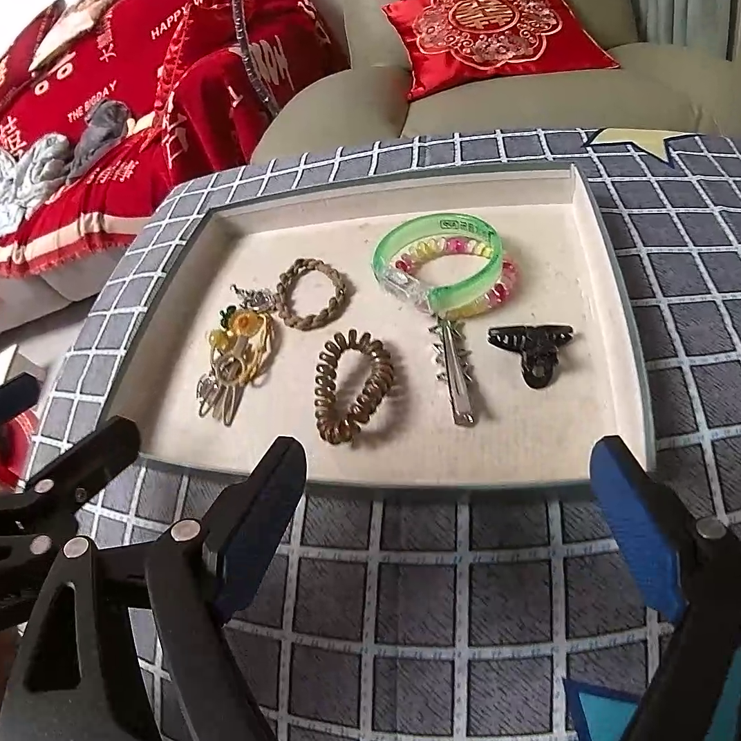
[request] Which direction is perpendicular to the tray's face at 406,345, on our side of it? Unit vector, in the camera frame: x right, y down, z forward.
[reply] (-0.27, -0.53, -0.81)
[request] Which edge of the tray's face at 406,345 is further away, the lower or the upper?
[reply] the upper edge
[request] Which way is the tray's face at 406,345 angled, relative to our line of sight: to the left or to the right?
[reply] to the left
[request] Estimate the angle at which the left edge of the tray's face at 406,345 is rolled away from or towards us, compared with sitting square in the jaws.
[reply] away from us by 8 degrees
